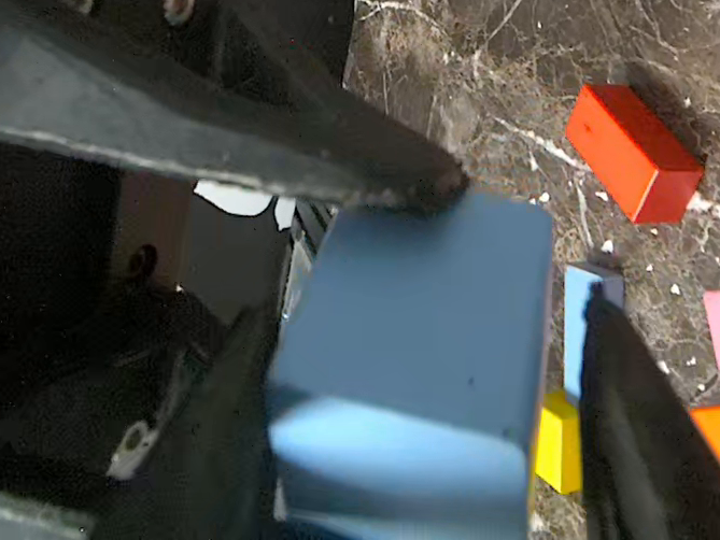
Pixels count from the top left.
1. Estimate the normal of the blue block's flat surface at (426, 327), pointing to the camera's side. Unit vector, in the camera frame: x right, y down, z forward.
x=-0.03, y=-0.64, z=-0.76
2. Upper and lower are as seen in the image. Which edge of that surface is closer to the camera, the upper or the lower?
lower
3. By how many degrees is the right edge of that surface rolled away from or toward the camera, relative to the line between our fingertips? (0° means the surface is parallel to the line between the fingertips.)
away by 1°
